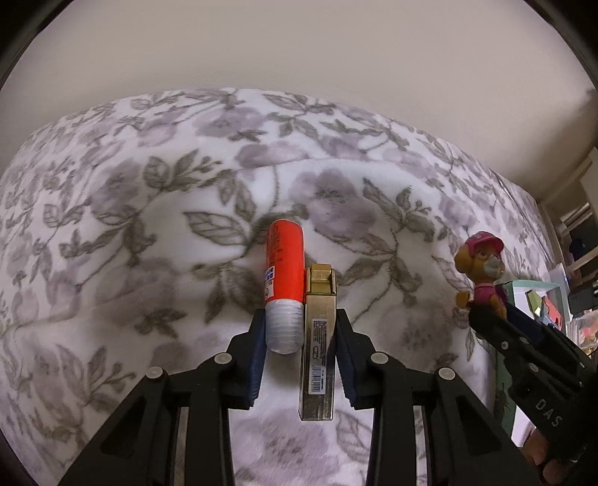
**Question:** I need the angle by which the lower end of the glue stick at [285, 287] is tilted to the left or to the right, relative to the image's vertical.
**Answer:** Left by 3 deg

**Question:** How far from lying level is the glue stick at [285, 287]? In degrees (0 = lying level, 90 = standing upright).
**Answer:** 2 deg

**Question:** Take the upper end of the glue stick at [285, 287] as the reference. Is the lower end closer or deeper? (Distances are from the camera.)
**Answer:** Closer

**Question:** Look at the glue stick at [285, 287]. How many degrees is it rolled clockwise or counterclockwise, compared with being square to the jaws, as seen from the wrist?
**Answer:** CW by 2 deg

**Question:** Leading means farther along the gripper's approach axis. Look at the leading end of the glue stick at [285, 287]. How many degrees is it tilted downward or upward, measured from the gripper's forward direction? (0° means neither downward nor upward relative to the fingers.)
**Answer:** Up by 49 deg

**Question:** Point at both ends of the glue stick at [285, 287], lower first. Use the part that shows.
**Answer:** [281, 354] and [289, 219]

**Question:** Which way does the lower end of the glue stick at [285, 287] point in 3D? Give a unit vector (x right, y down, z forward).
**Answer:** [-0.03, 0.87, -0.49]

